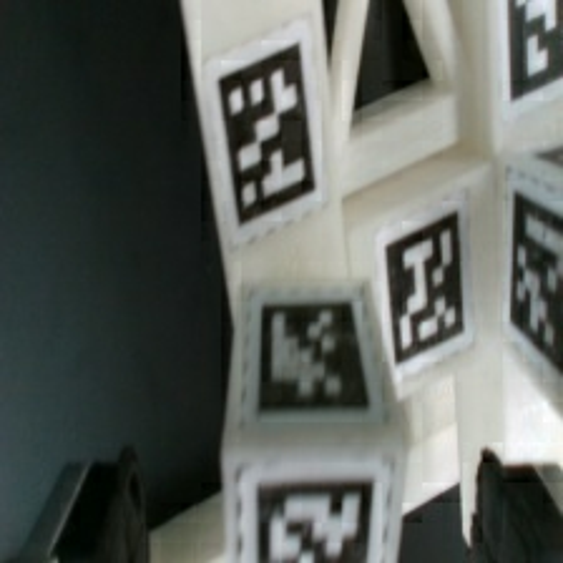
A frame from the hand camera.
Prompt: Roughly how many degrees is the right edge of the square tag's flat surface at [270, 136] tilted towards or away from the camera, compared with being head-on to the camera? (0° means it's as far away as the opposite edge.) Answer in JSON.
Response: {"direction": "away", "degrees": 4}

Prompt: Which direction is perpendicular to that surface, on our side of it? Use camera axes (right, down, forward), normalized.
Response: x=0.11, y=0.31, z=-0.95

